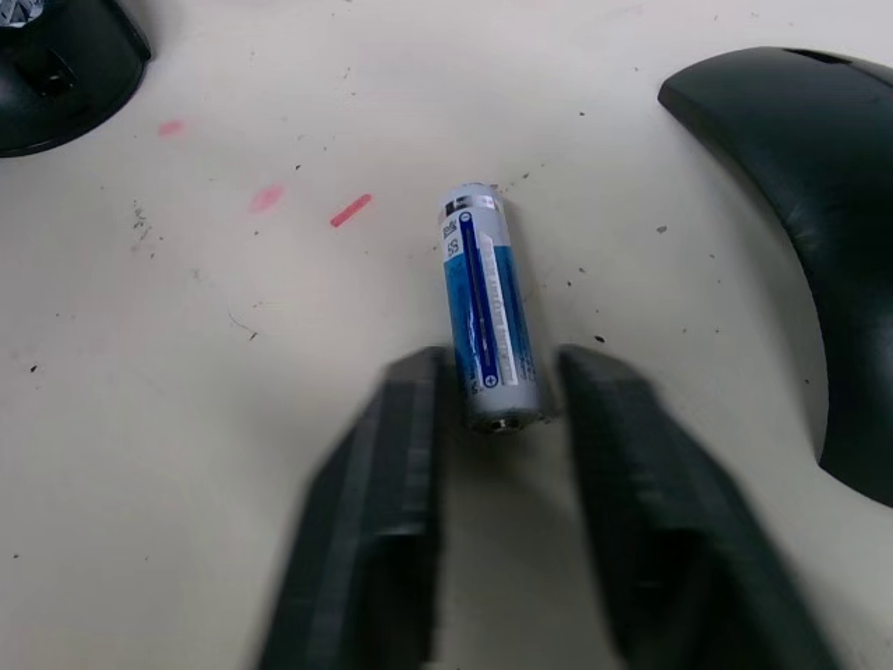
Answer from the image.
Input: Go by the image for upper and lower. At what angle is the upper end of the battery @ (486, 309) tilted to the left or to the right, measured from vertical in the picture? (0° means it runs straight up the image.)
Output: 7° left
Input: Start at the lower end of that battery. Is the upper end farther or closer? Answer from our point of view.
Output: farther
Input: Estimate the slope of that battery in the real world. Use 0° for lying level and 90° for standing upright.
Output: 1°
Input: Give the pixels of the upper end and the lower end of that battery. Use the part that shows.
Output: (470, 183) and (501, 433)
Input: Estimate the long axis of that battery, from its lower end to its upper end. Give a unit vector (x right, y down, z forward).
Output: [-0.08, -0.90, 0.44]
